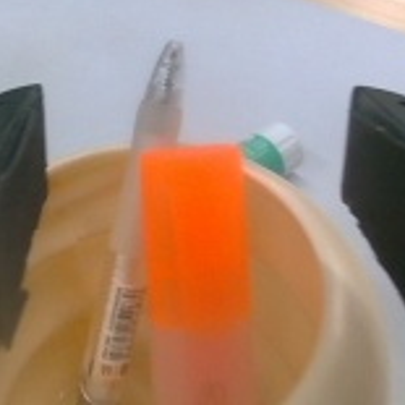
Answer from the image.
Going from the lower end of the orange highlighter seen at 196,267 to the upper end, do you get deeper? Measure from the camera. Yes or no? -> No
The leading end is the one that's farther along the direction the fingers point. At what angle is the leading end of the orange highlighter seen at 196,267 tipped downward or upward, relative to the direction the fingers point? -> Up by 71 deg
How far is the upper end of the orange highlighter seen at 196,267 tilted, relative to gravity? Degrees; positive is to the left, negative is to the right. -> -1
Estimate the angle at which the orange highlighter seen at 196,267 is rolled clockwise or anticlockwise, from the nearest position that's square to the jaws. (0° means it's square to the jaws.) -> Anticlockwise by 2 deg
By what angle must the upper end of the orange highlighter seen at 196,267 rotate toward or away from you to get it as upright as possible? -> Turn it toward me by 36 deg
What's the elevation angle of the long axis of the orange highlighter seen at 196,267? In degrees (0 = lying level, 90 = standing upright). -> 54 deg
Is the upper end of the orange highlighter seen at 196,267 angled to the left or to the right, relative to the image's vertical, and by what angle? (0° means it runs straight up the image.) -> Left by 2 deg
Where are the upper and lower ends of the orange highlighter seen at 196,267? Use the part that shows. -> 193,145 and 200,404
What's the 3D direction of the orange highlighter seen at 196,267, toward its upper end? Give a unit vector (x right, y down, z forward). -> x=-0.02, y=-0.98, z=-0.18
